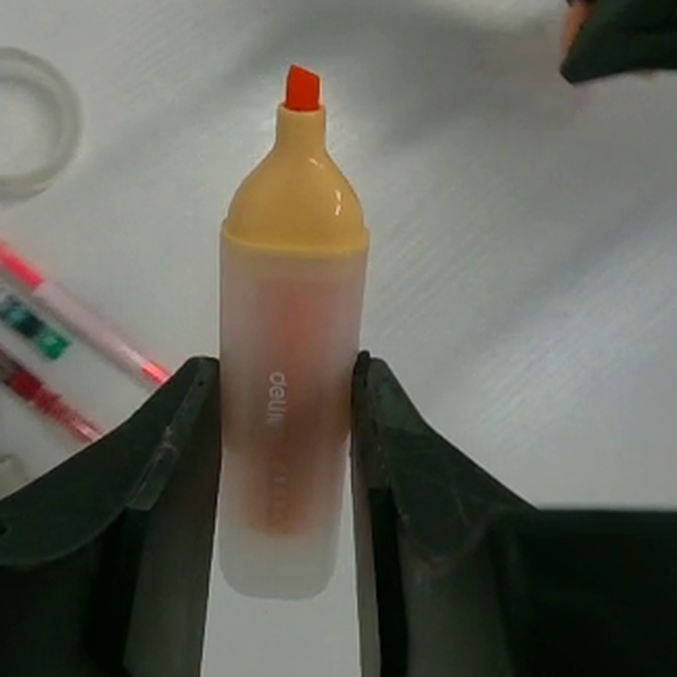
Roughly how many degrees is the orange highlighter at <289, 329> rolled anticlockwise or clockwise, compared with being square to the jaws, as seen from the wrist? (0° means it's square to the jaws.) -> 4° clockwise.
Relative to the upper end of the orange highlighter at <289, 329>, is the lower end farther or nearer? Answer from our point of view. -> Farther.
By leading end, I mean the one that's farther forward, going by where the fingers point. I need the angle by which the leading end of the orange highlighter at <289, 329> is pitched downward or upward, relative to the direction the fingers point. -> 67° up.
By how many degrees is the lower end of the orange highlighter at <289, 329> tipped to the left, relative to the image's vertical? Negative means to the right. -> 3
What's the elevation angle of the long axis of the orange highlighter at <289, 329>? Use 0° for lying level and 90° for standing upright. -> 26°.
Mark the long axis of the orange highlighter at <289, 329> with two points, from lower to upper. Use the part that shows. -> <276, 598> and <302, 67>
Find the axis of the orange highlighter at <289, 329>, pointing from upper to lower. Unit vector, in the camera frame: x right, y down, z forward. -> [-0.07, 0.86, 0.51]
